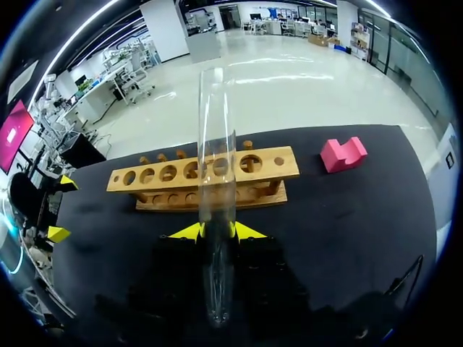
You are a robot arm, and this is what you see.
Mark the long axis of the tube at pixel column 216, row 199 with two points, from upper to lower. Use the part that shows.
column 216, row 68 and column 219, row 327
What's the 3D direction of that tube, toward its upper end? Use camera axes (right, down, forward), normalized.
(-0.03, -0.99, 0.16)
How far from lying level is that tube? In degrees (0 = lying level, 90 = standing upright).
22°
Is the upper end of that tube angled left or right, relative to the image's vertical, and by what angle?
Left by 1°
